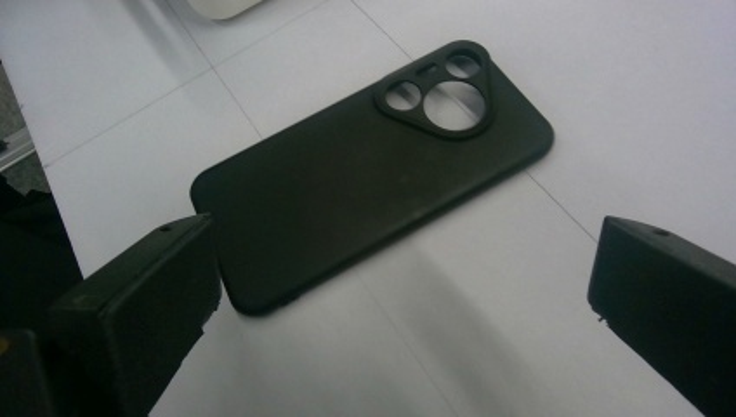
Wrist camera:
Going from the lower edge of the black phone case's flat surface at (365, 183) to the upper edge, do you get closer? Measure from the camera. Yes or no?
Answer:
No.
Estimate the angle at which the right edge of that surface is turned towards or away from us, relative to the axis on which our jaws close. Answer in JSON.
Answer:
{"direction": "towards", "degrees": 6}
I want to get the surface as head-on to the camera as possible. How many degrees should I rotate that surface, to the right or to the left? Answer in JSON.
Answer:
{"turn": "right", "degrees": 6}
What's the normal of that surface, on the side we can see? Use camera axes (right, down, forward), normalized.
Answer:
(-0.09, -0.36, -0.93)
